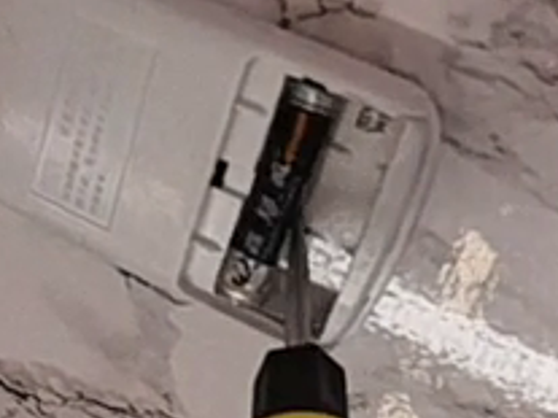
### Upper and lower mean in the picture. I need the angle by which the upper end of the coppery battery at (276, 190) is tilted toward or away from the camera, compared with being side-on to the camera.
21 degrees toward

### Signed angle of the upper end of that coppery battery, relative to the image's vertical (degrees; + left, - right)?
-20

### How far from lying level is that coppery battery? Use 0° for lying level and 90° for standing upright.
2 degrees

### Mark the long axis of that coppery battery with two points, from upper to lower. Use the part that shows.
(315, 82) and (237, 298)

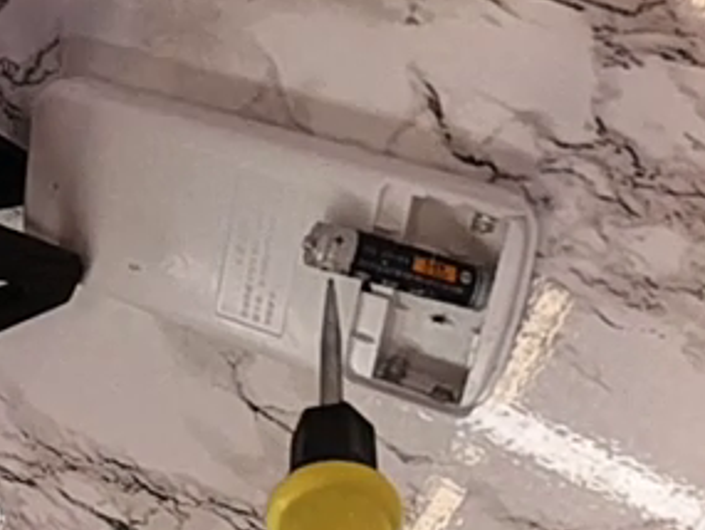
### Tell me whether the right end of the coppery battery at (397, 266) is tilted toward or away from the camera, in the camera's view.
away

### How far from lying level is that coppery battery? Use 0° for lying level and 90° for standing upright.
26 degrees

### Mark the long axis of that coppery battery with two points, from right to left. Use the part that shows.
(489, 291) and (305, 240)

